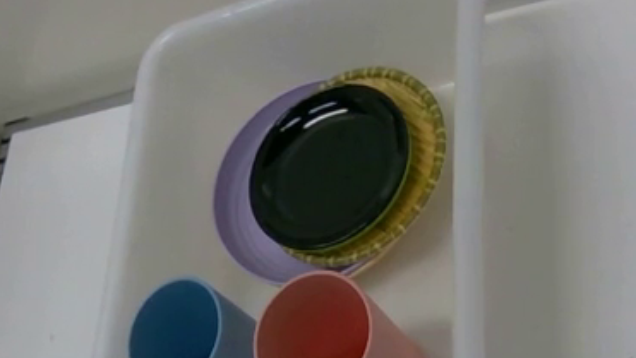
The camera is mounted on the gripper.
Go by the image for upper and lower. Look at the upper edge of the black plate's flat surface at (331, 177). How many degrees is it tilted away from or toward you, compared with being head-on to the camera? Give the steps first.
Normal (right, down, forward): (-0.48, -0.44, -0.76)
Result: away by 30°

